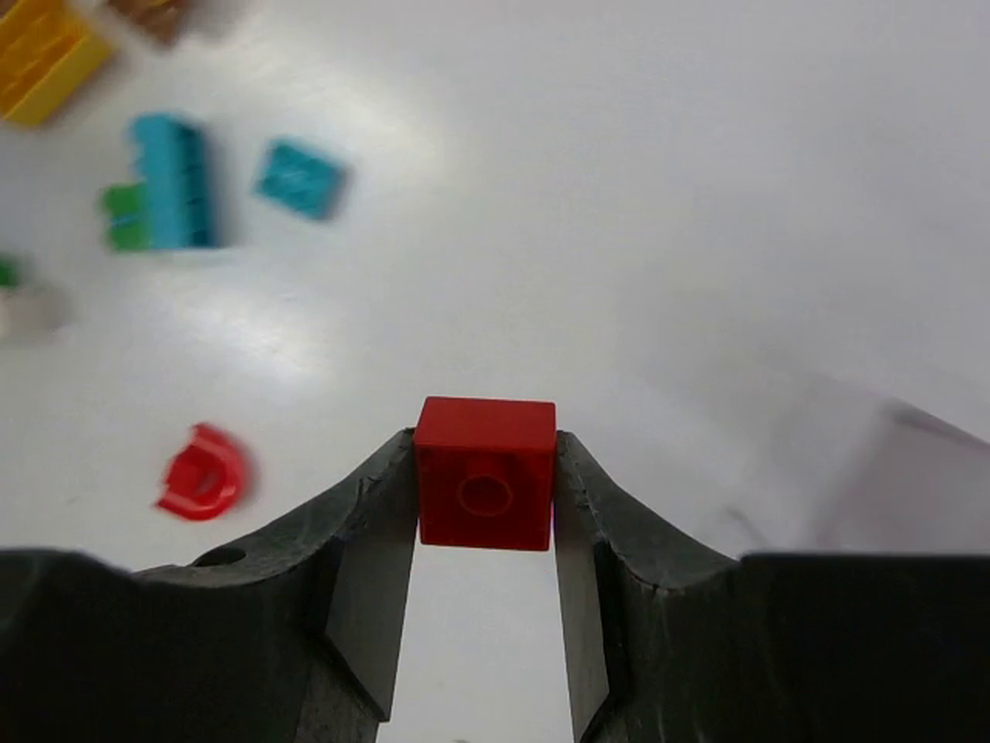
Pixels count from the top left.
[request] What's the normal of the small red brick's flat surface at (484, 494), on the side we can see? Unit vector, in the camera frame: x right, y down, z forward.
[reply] [-0.08, 0.51, -0.86]
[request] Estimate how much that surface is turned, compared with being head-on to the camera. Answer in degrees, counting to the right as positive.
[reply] -7
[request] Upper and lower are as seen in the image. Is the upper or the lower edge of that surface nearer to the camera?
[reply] upper
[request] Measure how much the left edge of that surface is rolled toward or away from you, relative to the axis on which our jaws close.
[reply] 3° away
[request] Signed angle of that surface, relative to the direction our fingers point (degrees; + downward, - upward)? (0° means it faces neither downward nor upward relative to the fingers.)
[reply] -20
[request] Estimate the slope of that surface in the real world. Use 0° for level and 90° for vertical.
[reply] 20°
